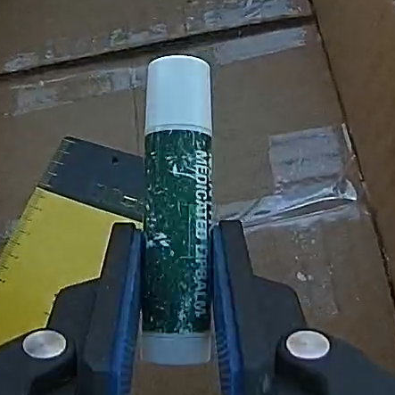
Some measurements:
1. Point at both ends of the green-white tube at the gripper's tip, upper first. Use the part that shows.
(x=179, y=55) and (x=174, y=364)
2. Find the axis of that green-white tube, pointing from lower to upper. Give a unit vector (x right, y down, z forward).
[0.01, -0.98, 0.17]
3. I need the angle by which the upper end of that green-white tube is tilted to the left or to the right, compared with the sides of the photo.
To the right by 1 deg
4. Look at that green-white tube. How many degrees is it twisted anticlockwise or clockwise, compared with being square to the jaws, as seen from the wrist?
Clockwise by 1 deg
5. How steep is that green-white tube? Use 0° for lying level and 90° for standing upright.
11 deg
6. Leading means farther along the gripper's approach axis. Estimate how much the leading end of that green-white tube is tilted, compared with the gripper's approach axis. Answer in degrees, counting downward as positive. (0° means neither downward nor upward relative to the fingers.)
-55
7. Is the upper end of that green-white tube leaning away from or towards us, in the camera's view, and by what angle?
Away from us by 9 deg
